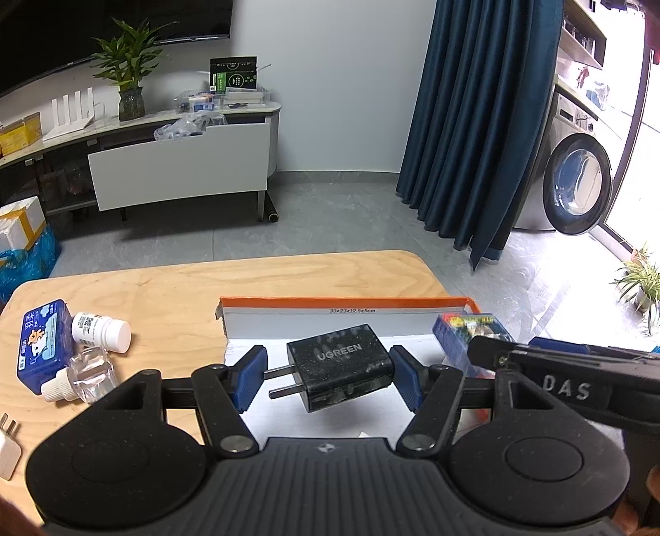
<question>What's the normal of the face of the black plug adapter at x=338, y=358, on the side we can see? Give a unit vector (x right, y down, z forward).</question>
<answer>x=0.01, y=-0.82, z=-0.57</answer>
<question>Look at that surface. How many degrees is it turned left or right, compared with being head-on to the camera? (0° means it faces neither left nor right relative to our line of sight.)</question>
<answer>2° right</answer>
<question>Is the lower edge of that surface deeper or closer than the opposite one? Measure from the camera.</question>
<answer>closer</answer>
